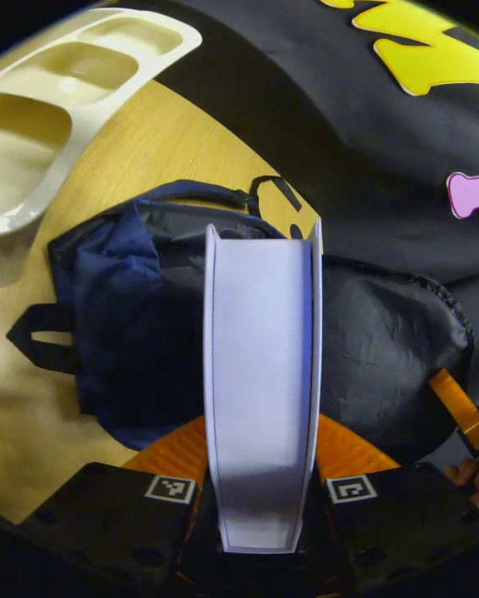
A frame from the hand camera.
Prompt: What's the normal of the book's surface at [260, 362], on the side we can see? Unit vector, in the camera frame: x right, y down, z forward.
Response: x=-0.06, y=-0.10, z=-0.99

